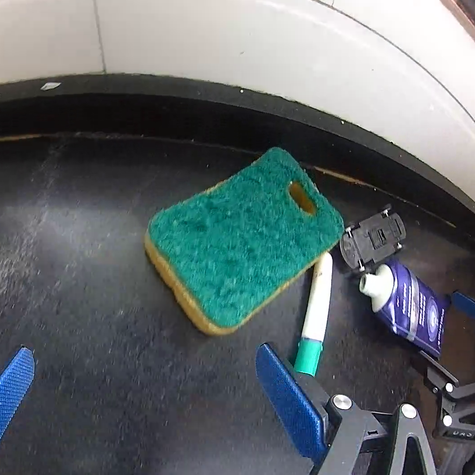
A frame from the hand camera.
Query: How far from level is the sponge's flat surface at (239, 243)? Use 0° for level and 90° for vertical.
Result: 1 deg
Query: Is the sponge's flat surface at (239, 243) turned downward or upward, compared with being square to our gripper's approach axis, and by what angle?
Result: 26 deg upward
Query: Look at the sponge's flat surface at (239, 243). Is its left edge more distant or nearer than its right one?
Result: nearer
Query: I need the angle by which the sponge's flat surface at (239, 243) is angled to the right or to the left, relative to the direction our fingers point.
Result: 2 deg to the left
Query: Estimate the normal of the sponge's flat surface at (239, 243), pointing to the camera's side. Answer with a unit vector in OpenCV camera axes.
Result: [0.31, -0.30, -0.90]
